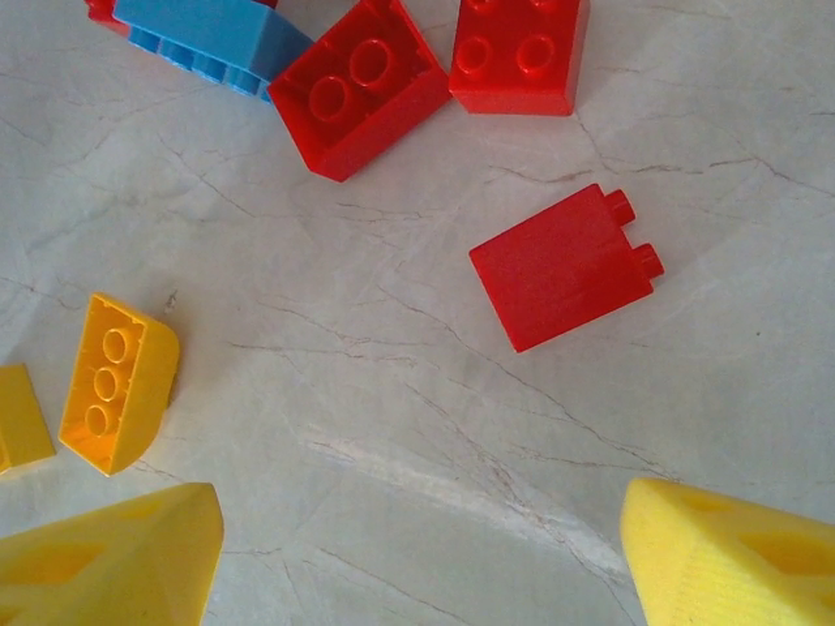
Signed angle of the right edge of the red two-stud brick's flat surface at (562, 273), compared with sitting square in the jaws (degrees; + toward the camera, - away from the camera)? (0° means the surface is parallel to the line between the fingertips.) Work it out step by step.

Normal (right, down, forward): [-0.37, 0.03, -0.93]
Line between the fingertips: [1.00, -0.01, 0.00]
Result: 22

